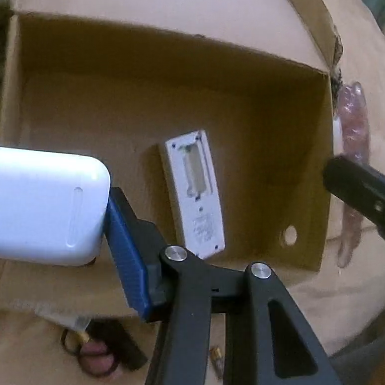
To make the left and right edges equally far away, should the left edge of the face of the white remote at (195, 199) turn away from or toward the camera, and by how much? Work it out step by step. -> Normal (right, down, forward): x=0.50, y=0.05, z=-0.86
Result: turn it 31 degrees away from the camera
